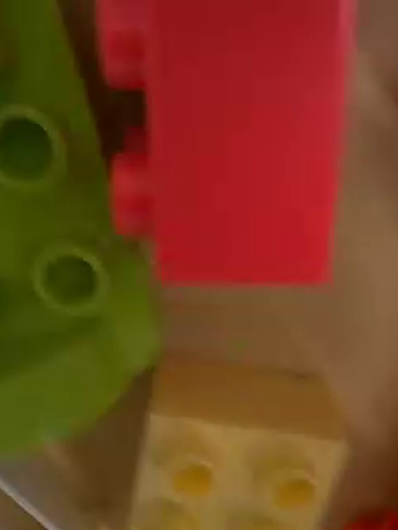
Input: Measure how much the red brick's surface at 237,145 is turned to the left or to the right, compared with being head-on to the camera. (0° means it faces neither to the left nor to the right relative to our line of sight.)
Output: right by 4 degrees
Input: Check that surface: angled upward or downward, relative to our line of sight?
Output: down
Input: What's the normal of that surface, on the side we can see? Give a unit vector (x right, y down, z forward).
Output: x=0.01, y=0.34, z=-0.94
